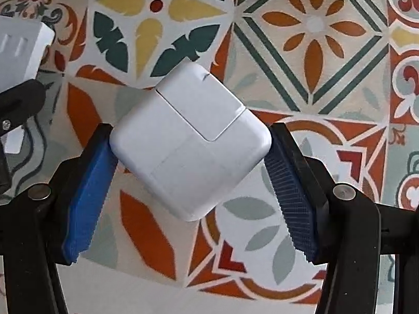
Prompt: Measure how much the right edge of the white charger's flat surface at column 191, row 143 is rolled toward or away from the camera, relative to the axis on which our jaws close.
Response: Toward by 4°

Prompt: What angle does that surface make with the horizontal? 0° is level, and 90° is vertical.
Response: 9°

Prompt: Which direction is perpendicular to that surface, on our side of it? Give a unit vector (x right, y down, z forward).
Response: [0.00, 0.09, -1.00]

